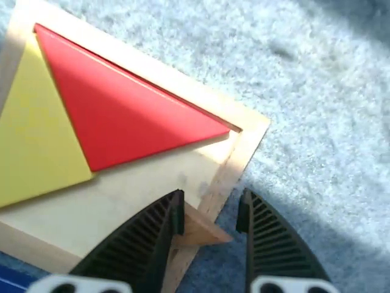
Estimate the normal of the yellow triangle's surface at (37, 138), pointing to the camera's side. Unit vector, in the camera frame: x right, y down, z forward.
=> x=-0.04, y=0.19, z=-0.98
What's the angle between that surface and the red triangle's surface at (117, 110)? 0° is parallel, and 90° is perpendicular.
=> 1 degree
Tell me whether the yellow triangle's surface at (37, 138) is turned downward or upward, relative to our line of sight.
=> Down
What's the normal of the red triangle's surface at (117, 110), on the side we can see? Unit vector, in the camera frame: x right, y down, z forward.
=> x=-0.03, y=0.19, z=-0.98
